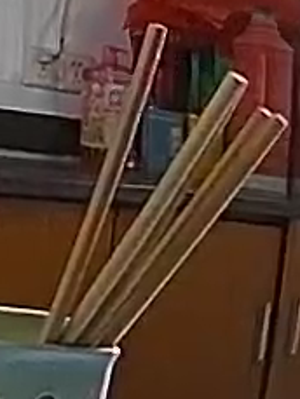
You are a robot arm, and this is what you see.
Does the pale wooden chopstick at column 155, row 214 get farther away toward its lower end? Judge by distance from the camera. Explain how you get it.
Ends: lower column 61, row 347; upper column 244, row 79
Axis, upper to lower (right, down, forward): (-0.57, 0.79, 0.24)
Result: yep
